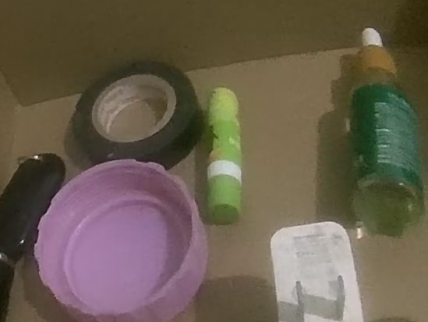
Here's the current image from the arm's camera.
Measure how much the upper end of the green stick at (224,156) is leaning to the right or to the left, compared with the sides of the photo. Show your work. Ends: upper (222,87); lower (223,225)
Result: 0 deg.
